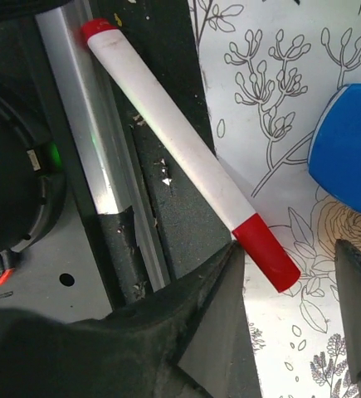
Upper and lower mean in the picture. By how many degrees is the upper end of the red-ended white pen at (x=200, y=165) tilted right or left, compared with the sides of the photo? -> 38 degrees left
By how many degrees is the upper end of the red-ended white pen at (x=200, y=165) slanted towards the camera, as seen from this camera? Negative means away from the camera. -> -7
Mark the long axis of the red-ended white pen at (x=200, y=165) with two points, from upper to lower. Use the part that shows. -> (x=89, y=21) and (x=293, y=284)
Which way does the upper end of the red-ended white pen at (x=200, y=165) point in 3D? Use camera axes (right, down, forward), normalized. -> (-0.60, -0.80, 0.07)
